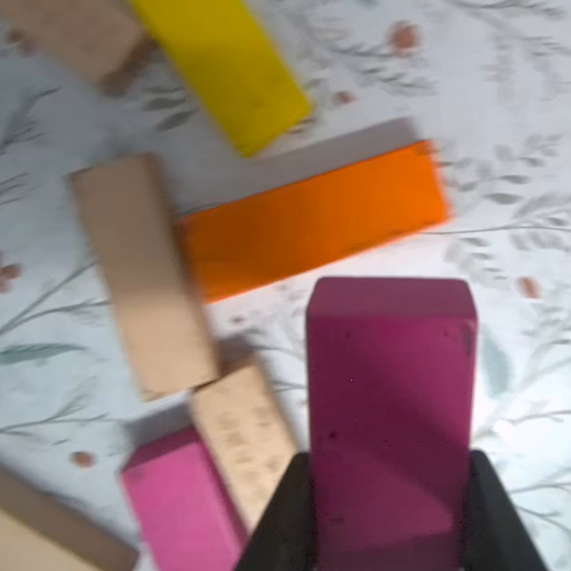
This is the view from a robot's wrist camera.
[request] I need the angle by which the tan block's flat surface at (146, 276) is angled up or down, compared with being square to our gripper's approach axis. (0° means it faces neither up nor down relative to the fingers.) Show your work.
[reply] Normal (right, down, forward): x=-0.06, y=0.21, z=-0.98
Fingers: x=0.17, y=-0.58, z=0.80
Result: 23° up
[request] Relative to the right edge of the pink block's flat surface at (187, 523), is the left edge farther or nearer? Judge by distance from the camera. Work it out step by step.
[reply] Normal (right, down, forward): x=-0.08, y=0.24, z=-0.97
Result: farther
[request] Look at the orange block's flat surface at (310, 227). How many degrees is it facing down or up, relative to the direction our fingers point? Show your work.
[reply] Normal (right, down, forward): x=-0.07, y=0.24, z=-0.97
Fingers: x=0.17, y=-0.58, z=0.80
Result: 22° up
